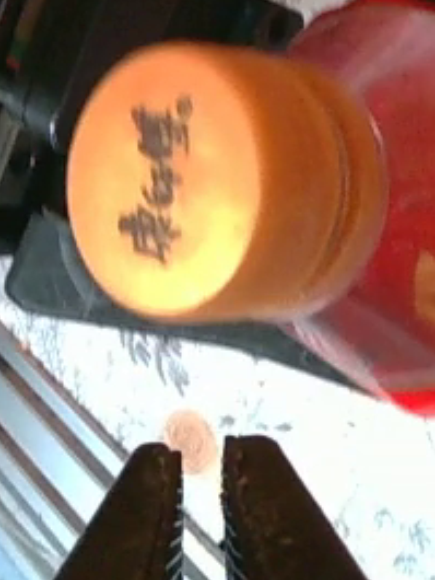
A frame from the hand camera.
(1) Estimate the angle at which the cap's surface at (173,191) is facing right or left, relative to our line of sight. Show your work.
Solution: Normal (right, down, forward): x=-0.59, y=0.02, z=-0.81
Result: Left by 39°.
